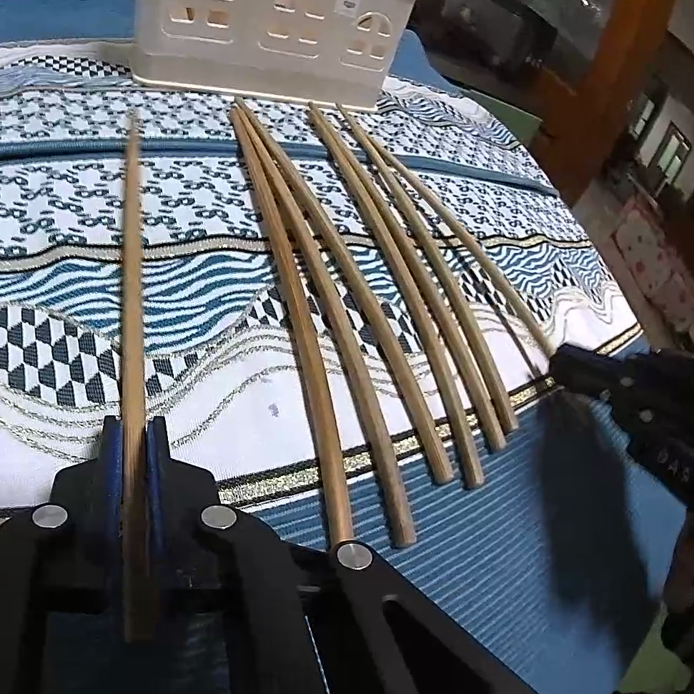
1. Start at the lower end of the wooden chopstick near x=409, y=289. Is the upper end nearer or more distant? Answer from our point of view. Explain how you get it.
Ends: upper x=307, y=106; lower x=473, y=487
Axis, lower to upper (right, down, forward): [-0.29, -0.87, 0.39]
Result: more distant
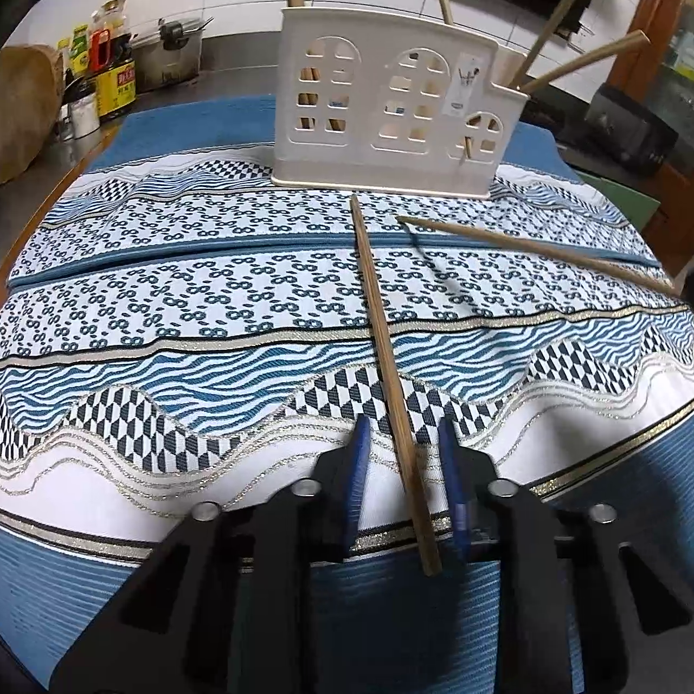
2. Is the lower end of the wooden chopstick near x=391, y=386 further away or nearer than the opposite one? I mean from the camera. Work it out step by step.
Ends: lower x=434, y=574; upper x=354, y=194
Axis, upper to lower (right, down, forward): [0.12, 0.85, -0.52]
Result: nearer
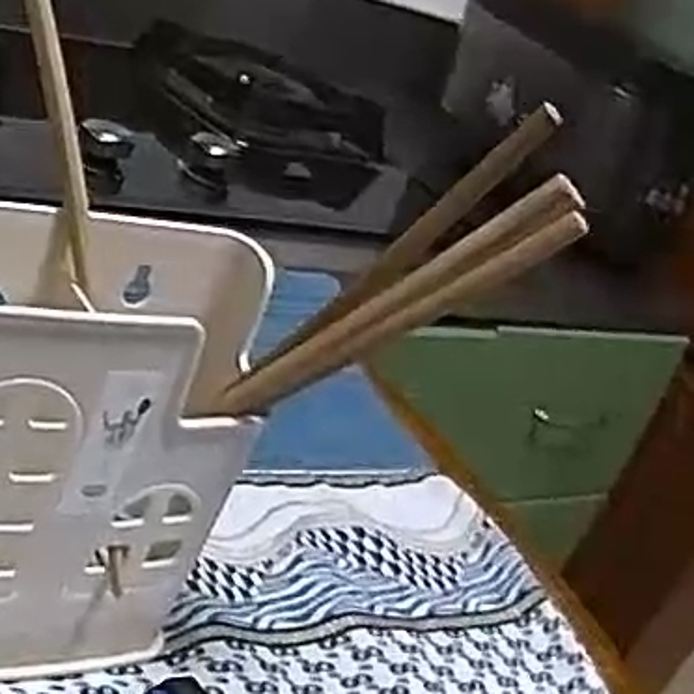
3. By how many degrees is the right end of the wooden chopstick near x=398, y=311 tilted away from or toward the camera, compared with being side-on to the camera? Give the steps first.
Ends: right x=582, y=200; left x=207, y=416
Axis, left to right (right, down, forward): [0.87, -0.45, -0.21]
Result: 10 deg toward the camera
